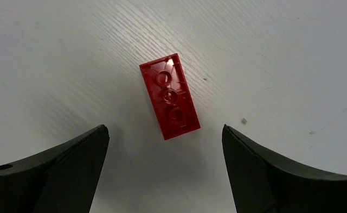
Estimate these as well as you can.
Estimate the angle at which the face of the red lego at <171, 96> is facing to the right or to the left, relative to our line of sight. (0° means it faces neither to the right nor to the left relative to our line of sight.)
4 degrees to the right.

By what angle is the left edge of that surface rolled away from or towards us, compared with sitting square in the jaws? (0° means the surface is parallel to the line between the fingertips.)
5 degrees towards us.

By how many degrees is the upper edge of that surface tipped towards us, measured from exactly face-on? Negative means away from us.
5

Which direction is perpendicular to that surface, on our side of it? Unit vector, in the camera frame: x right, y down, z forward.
(0.08, 0.14, -0.99)

